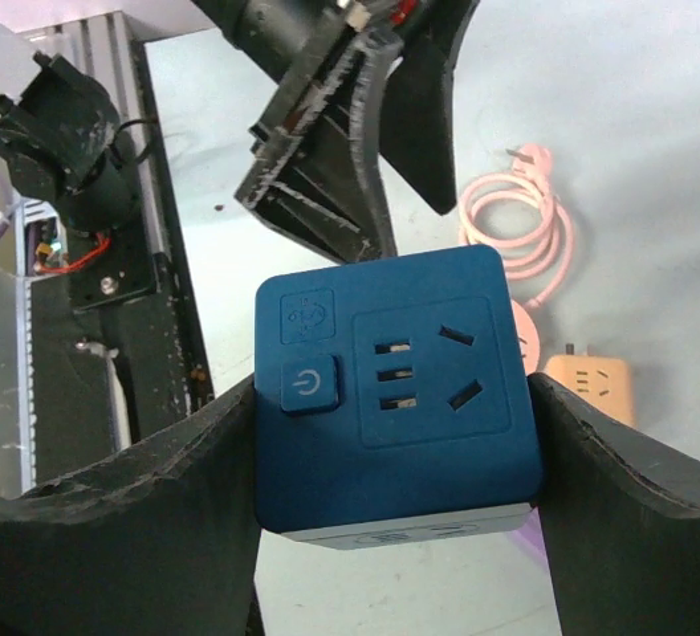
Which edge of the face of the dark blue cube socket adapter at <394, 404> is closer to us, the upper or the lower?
the lower edge
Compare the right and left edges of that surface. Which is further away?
the left edge
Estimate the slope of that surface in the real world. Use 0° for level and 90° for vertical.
8°
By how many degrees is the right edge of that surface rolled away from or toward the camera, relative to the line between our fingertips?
7° toward the camera
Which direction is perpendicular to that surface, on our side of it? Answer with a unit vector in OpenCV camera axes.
[-0.22, -0.38, -0.90]
